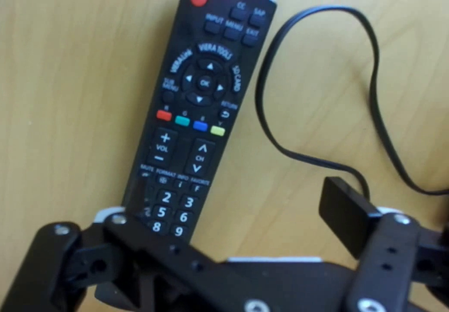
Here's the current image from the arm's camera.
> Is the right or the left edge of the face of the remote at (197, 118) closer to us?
the left edge
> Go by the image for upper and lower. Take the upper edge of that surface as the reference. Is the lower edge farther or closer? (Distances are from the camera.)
farther
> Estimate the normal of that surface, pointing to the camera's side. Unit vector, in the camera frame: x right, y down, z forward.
(0.23, 0.31, -0.92)
